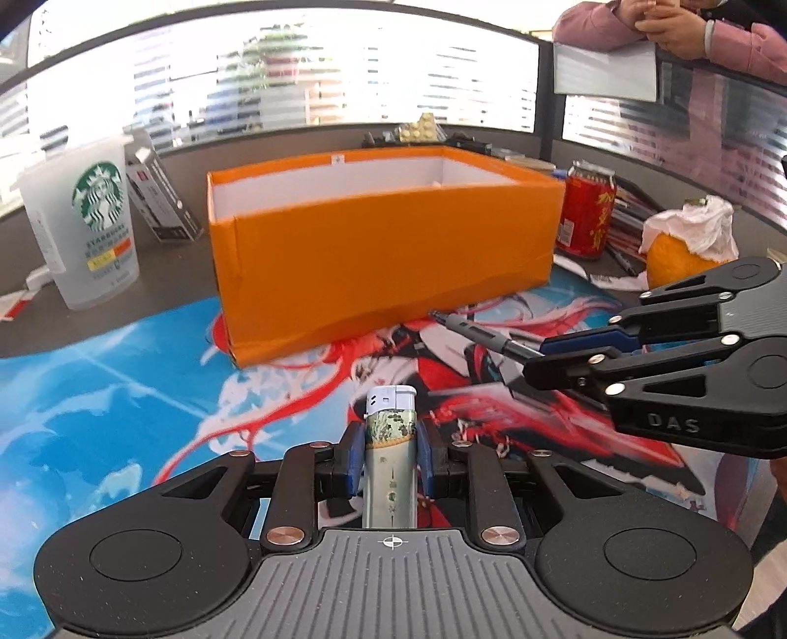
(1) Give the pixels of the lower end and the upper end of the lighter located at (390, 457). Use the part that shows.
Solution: (387, 529) and (393, 385)
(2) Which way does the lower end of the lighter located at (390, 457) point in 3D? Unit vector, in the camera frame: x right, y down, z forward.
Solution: (-0.03, 0.78, -0.62)
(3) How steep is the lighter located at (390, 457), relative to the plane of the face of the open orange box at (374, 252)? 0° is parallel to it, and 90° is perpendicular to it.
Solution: 56 degrees
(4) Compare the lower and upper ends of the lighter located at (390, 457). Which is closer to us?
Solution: lower
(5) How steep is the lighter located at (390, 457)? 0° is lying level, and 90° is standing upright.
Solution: 18 degrees
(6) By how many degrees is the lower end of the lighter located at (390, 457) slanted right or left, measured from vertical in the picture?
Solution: left by 2 degrees
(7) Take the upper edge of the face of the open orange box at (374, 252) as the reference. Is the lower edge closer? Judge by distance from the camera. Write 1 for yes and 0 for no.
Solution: 0
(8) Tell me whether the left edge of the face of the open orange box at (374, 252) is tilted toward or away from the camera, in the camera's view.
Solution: toward
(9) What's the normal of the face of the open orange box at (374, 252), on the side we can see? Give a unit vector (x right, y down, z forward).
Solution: (0.44, 0.48, -0.76)
